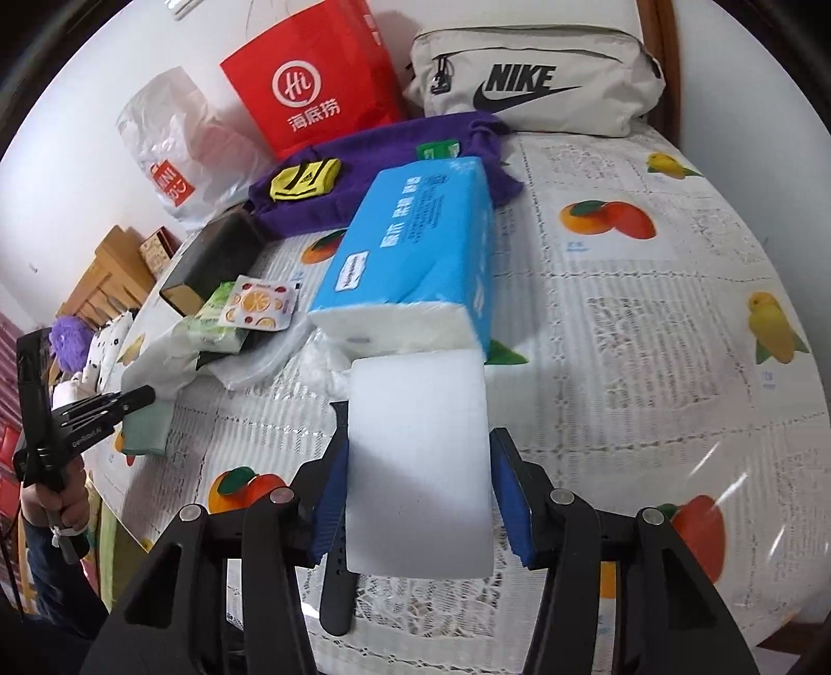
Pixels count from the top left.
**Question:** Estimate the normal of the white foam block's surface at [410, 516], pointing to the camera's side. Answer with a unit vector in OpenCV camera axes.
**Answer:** x=-0.24, y=-0.33, z=-0.91

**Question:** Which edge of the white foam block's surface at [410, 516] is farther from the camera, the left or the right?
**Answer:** left

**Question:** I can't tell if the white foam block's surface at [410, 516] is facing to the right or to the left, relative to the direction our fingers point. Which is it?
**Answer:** left

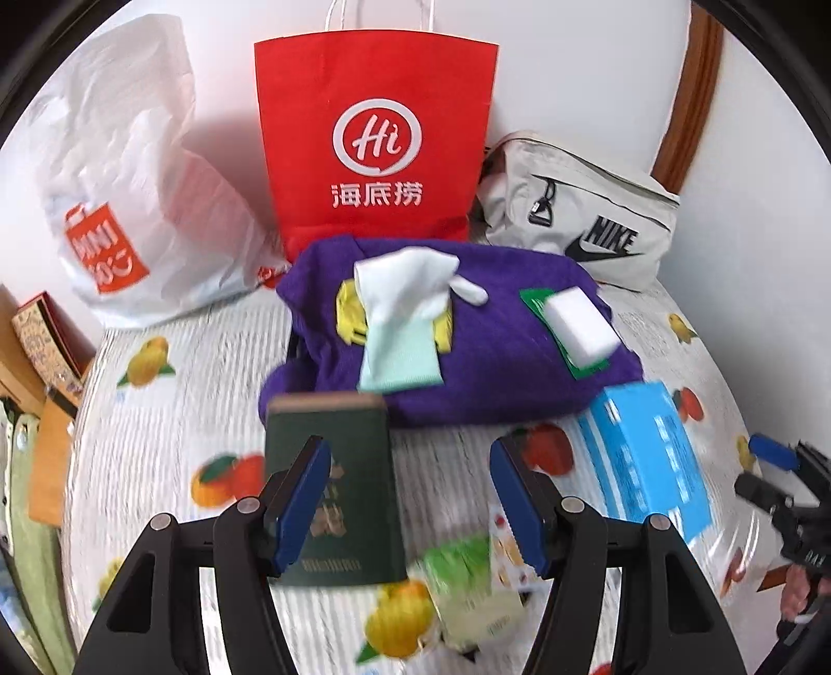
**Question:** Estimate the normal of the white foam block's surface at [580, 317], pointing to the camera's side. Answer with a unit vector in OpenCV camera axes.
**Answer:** x=-0.11, y=-0.51, z=-0.85

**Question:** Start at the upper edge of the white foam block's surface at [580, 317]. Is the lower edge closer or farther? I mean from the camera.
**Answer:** closer

